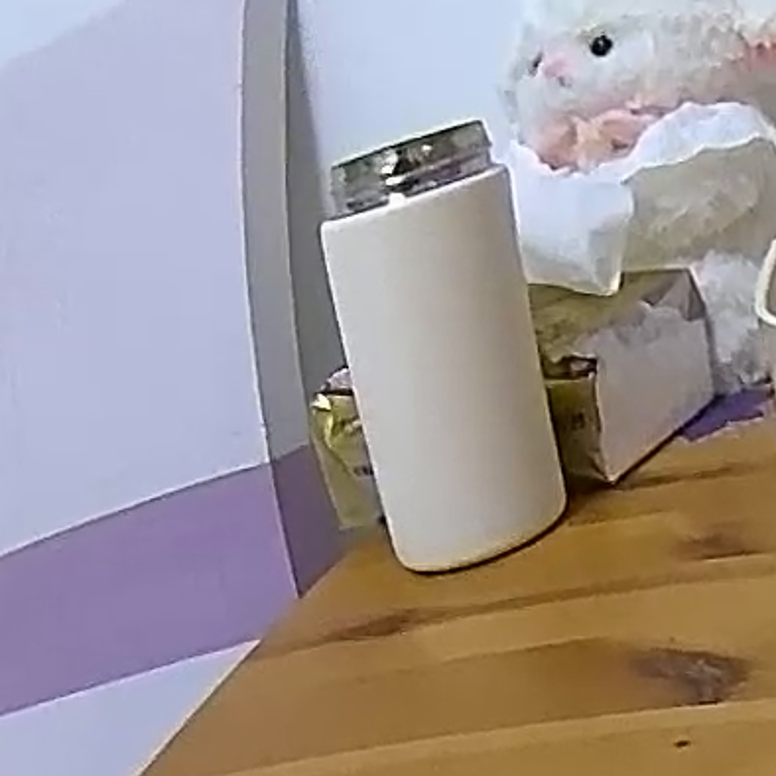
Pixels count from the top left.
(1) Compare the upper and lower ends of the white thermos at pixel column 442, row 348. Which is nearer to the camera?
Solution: upper
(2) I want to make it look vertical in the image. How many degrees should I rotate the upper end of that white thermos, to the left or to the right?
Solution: turn it 11 degrees right
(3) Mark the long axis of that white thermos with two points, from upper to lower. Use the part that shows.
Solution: column 406, row 137 and column 490, row 560
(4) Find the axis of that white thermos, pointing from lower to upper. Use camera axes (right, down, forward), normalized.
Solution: [-0.28, -0.94, -0.20]
